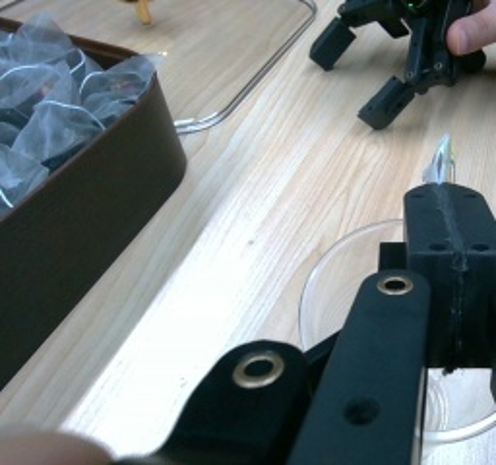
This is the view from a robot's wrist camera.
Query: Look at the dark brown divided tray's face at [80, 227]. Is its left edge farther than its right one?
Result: Nope
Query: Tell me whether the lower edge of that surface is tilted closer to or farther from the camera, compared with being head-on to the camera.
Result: Farther
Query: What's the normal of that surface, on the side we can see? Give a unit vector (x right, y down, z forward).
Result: x=0.88, y=0.26, z=-0.39
